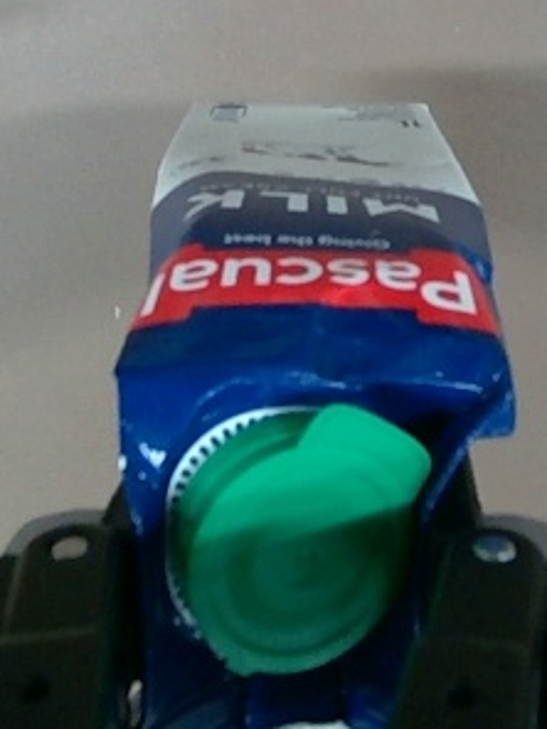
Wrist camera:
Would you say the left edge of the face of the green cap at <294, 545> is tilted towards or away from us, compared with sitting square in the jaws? Towards
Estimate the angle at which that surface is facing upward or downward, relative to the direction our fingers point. 2° down
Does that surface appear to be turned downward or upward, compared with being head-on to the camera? Down
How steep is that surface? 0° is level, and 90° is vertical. 10°
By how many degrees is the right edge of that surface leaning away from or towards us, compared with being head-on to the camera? 7° away
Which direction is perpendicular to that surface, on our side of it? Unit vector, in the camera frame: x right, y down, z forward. [0.08, 0.34, -0.94]
